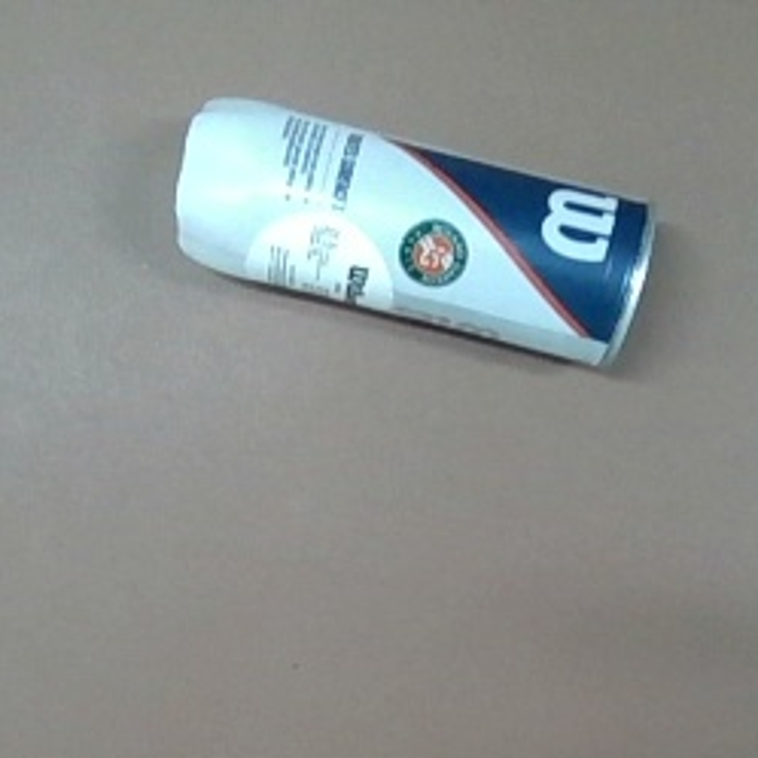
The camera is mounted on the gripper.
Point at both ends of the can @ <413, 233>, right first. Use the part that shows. <639, 296> and <180, 170>
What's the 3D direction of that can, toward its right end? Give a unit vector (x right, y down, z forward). (0.97, 0.25, -0.04)
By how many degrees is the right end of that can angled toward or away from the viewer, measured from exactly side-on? toward the viewer by 2°
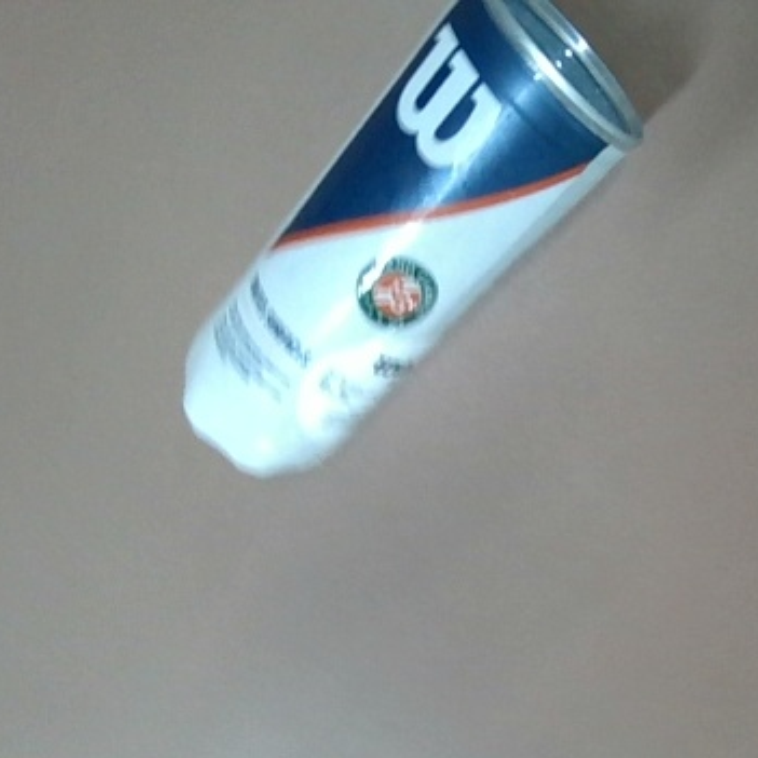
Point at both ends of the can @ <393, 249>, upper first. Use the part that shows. <583, 38> and <216, 448>
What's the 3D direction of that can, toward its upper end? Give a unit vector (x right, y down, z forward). (0.59, -0.60, -0.54)
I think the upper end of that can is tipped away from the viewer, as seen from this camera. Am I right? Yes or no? no
